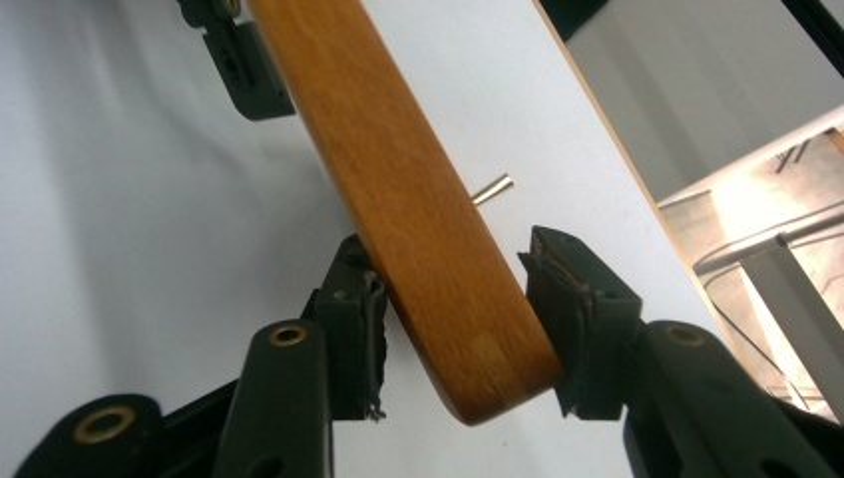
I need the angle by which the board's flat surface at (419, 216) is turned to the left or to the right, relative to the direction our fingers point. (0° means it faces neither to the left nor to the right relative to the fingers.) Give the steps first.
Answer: Normal (right, down, forward): [0.06, -0.22, -0.97]
Fingers: [-0.01, -0.31, 0.95]
Result: Right by 3°.
